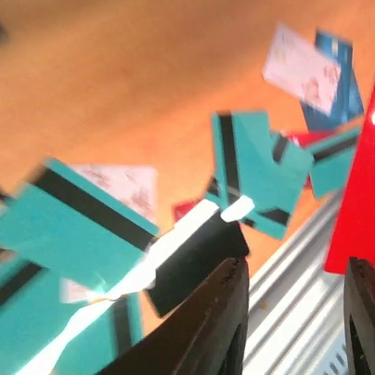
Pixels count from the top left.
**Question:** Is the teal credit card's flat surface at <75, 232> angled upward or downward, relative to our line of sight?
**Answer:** Down

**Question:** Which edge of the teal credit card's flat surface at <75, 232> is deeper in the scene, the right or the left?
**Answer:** Right

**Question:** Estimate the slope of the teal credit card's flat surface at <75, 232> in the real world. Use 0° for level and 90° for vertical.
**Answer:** 0 deg

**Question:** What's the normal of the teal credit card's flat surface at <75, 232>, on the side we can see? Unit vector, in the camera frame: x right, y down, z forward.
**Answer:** x=0.40, y=0.09, z=-0.91

